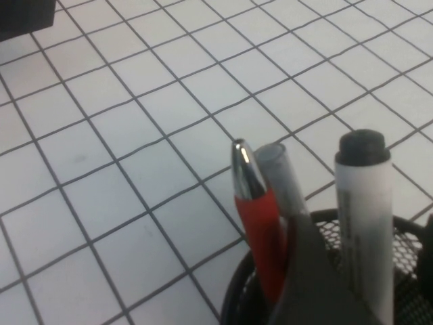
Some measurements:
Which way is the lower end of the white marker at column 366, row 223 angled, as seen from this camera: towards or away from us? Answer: away
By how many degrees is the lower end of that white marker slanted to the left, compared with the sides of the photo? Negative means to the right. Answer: -4
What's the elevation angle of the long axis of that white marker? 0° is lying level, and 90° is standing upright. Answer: 54 deg
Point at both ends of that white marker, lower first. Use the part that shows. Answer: column 373, row 323 and column 359, row 129
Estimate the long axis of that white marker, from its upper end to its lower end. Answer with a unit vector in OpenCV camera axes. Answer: [0.17, 0.94, 0.30]
